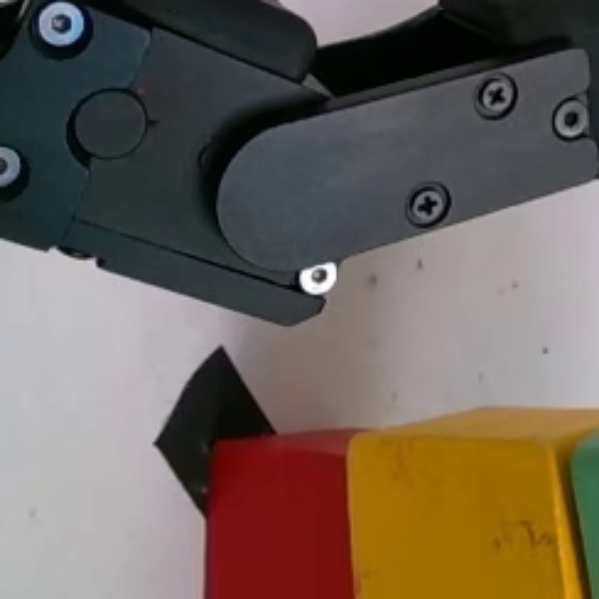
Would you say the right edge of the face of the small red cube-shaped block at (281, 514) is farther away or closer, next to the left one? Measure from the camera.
Closer.
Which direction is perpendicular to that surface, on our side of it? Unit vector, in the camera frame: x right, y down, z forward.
(-0.69, 0.05, -0.73)
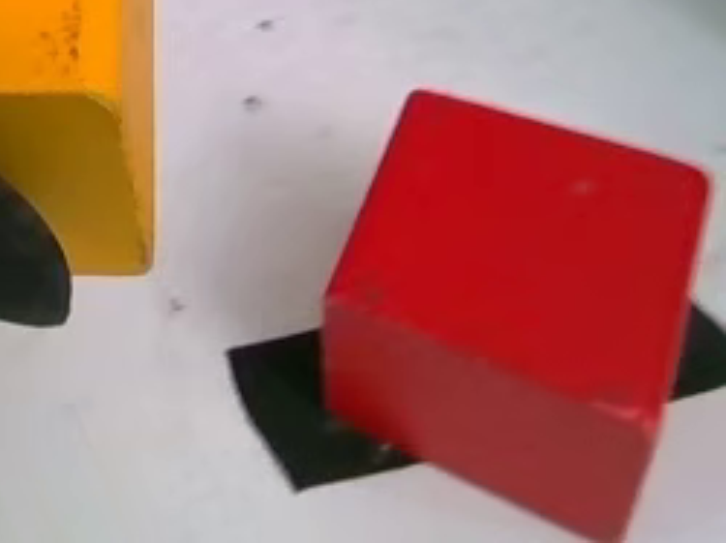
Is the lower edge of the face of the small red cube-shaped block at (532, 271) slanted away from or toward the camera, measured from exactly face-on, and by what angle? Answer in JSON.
{"direction": "toward", "degrees": 25}
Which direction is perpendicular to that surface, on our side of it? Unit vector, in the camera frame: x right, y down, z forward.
(-0.04, -0.41, -0.91)
